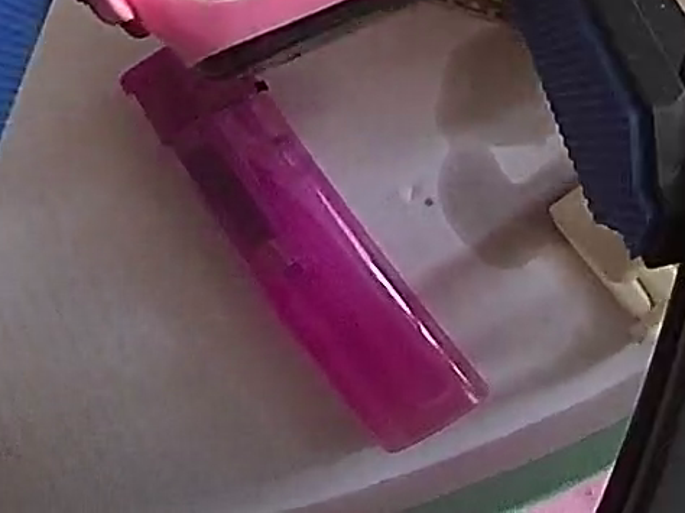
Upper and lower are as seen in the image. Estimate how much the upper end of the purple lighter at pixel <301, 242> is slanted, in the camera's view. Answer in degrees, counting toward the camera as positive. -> 2
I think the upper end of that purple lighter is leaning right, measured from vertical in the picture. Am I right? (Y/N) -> N
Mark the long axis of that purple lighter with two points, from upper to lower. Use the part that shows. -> <169, 44> and <444, 427>
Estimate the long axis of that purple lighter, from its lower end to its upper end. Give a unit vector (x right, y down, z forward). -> x=-0.56, y=-0.83, z=-0.07
